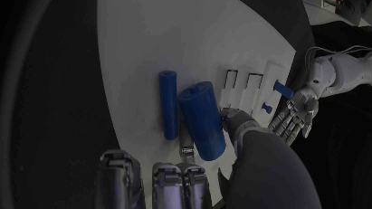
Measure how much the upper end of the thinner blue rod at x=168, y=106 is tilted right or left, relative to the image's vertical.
4 degrees left.

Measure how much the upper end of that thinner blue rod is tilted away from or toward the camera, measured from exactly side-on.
28 degrees toward the camera.

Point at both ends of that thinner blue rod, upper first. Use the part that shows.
x=166, y=70 and x=171, y=140

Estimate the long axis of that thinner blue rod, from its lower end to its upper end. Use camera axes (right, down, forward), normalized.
x=-0.01, y=-0.90, z=-0.44

